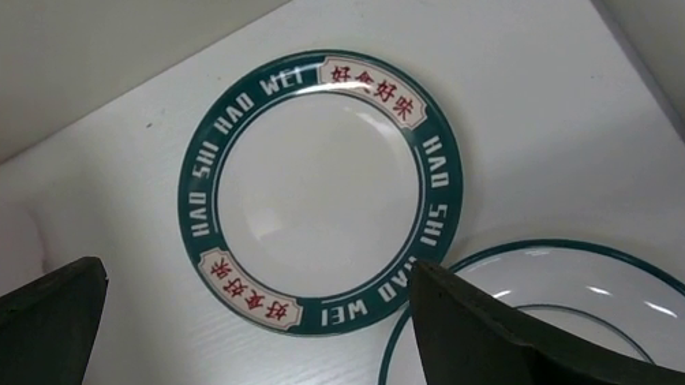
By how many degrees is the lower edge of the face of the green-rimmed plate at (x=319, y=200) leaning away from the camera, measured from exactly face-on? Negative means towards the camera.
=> -11
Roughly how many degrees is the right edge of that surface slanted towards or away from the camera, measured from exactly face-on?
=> 14 deg towards
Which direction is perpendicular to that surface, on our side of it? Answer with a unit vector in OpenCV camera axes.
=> x=-0.20, y=-0.20, z=-0.96
